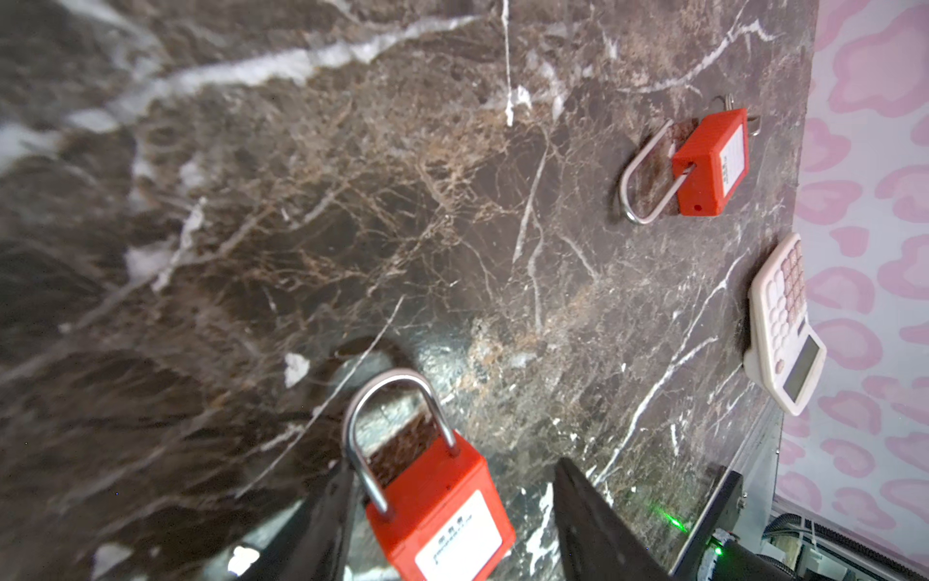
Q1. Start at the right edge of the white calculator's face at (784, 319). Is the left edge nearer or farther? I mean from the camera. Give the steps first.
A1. Normal (right, down, forward): [0.52, 0.04, -0.85]
Result: Nearer

